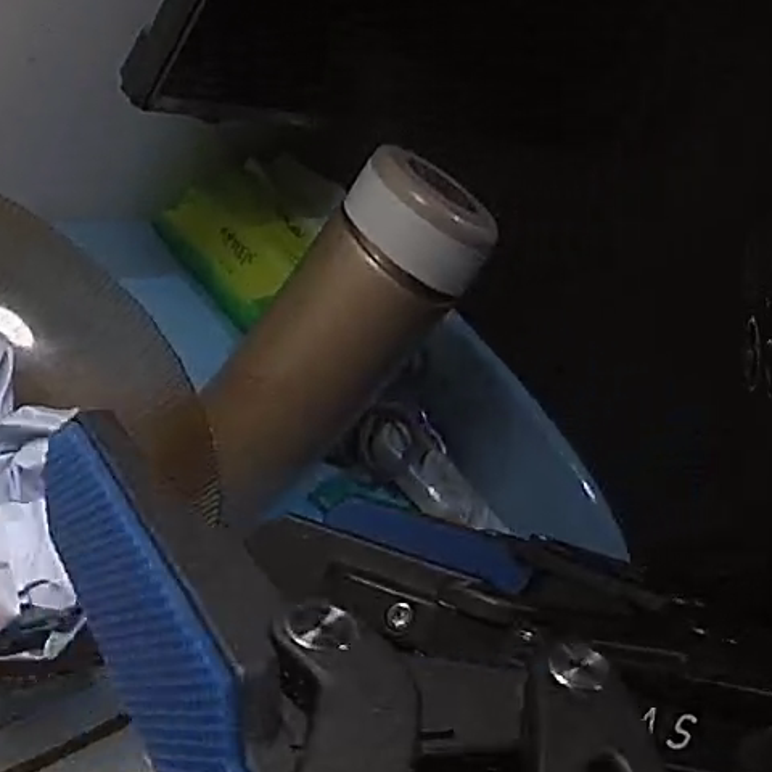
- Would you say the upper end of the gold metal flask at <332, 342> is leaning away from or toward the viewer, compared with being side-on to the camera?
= toward the viewer
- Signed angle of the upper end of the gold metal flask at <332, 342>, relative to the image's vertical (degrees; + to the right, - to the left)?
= 37
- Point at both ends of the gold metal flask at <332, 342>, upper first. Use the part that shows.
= <448, 175> and <202, 499>
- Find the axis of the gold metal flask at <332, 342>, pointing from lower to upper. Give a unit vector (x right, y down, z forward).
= (0.60, -0.69, -0.39)
